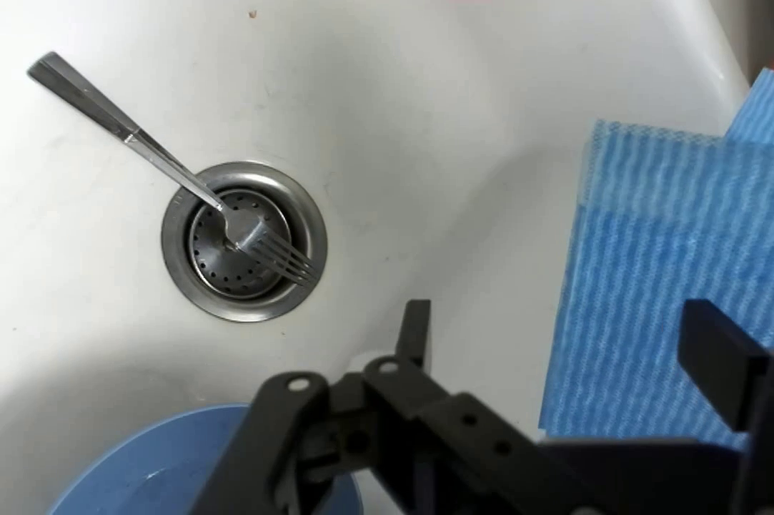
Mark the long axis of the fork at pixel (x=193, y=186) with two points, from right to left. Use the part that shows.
(x=312, y=286) and (x=40, y=58)
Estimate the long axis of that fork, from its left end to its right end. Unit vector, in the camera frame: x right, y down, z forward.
x=0.64, y=0.63, z=0.43
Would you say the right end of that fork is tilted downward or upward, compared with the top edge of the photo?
downward
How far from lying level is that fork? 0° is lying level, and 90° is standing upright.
4 degrees
